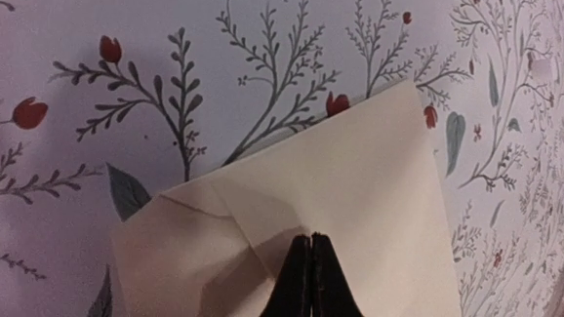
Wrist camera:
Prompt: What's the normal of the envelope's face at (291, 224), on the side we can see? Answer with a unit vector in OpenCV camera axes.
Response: [0.48, 0.10, -0.87]

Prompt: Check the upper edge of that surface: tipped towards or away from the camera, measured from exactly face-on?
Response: Towards.

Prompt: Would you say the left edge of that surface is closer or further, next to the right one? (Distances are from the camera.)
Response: Closer.

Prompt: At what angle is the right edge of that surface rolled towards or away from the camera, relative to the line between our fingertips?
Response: Away by 34°.

